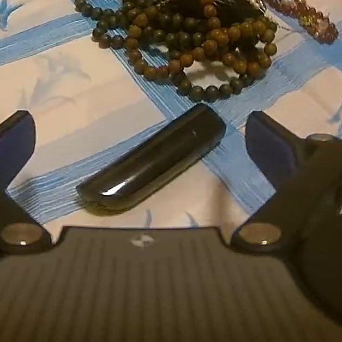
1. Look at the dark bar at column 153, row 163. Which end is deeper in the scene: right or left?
the right end
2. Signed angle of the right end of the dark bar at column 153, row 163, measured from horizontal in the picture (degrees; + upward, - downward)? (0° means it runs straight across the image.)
35
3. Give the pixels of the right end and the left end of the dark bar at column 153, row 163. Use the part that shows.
column 219, row 114 and column 86, row 209
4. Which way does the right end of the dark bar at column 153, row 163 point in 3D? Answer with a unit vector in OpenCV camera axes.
[0.75, -0.57, 0.34]
